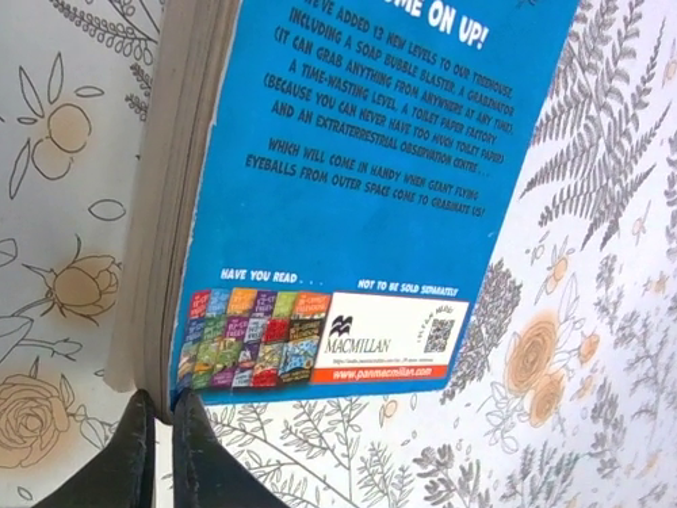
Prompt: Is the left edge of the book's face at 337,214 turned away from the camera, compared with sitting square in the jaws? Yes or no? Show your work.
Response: Normal (right, down, forward): (0.70, 0.24, -0.67)
Line between the fingertips: (0.96, 0.01, 0.27)
Result: no

